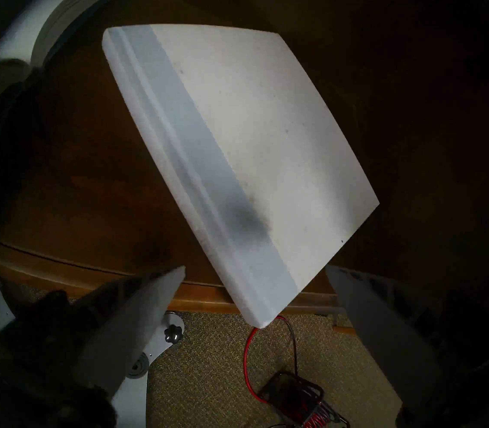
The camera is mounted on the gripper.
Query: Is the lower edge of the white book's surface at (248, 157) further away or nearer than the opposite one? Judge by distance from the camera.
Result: nearer
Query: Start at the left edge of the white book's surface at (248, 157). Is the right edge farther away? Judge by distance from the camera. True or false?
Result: true
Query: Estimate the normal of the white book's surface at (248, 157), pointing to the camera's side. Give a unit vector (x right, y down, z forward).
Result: x=0.45, y=-0.24, z=-0.86
